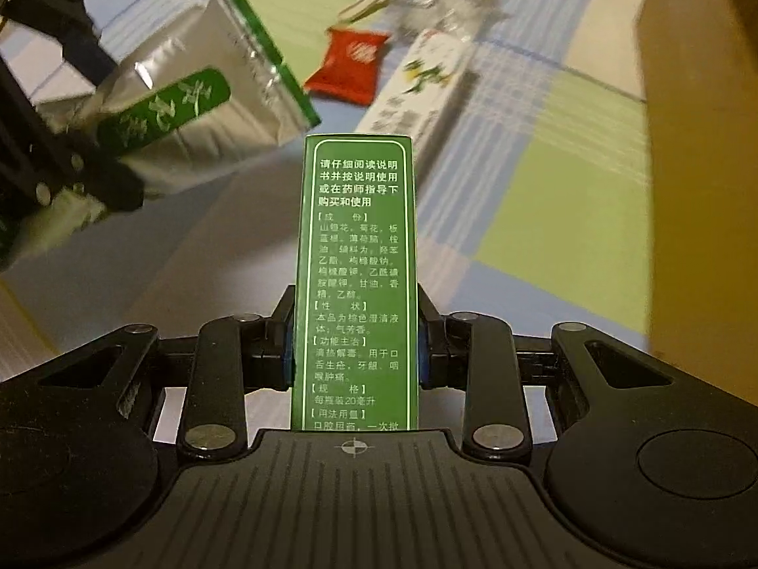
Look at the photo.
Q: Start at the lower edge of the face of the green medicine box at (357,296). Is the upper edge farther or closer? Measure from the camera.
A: farther
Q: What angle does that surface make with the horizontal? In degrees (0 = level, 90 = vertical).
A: 8 degrees
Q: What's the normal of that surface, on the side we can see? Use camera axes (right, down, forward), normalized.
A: [0.03, -0.23, -0.97]
